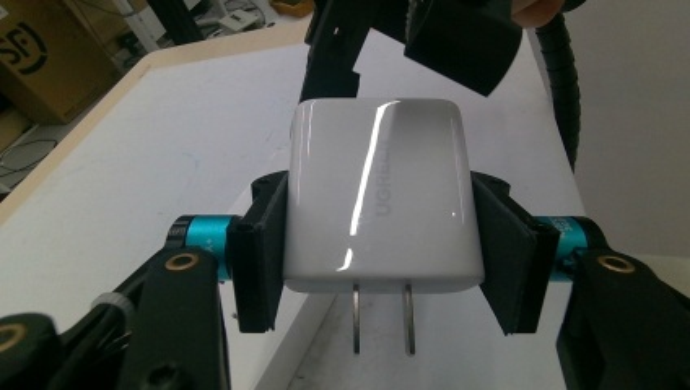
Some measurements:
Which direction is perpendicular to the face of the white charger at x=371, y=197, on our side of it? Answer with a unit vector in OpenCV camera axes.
(-0.03, -0.34, -0.94)

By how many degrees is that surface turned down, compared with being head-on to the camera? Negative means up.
-20

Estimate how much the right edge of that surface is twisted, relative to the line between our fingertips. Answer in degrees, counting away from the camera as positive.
-1

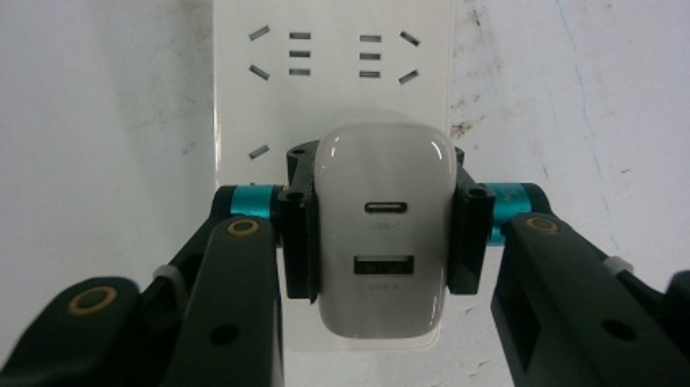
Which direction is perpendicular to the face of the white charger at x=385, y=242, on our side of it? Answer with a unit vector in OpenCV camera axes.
(-0.01, 0.25, -0.97)

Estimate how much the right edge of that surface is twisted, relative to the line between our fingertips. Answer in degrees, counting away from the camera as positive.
-1

